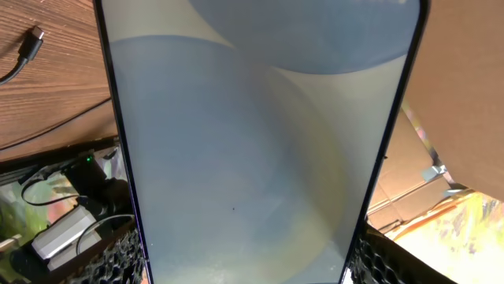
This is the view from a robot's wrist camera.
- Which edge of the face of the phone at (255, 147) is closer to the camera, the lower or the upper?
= the upper edge
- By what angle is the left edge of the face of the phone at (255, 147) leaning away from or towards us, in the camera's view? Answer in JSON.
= {"direction": "none", "degrees": 0}
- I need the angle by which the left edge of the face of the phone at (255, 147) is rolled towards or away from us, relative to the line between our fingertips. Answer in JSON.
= {"direction": "none", "degrees": 0}
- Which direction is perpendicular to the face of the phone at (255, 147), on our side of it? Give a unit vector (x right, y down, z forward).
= [-0.01, 0.41, -0.91]
